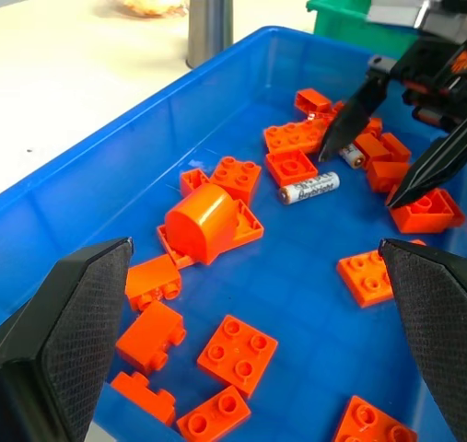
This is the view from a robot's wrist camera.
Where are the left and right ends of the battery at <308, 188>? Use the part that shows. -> <279, 197> and <339, 179>
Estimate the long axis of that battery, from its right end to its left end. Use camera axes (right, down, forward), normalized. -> (-0.88, 0.29, -0.38)
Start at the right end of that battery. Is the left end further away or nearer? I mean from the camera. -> nearer
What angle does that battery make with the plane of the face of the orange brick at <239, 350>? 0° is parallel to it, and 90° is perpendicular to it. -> 0°
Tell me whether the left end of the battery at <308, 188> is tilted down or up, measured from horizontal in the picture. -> down
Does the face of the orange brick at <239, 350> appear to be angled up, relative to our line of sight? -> yes
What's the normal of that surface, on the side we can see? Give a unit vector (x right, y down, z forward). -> (0.08, -0.69, -0.72)
